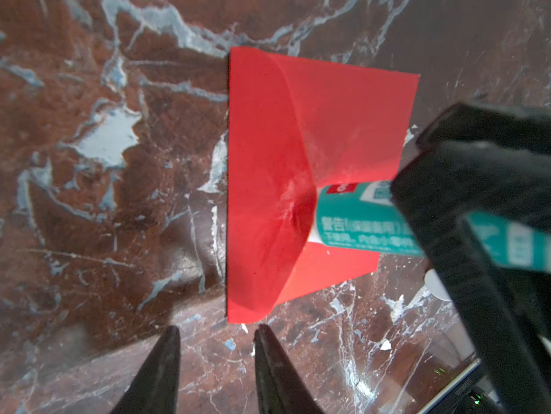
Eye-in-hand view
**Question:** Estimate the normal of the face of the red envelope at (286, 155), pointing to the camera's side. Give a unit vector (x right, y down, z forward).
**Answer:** x=0.60, y=0.26, z=-0.76

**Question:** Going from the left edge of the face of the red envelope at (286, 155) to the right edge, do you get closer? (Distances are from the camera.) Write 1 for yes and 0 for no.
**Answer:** 0

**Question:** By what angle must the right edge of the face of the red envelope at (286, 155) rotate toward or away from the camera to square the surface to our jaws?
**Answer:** Turn it 23 deg toward the camera

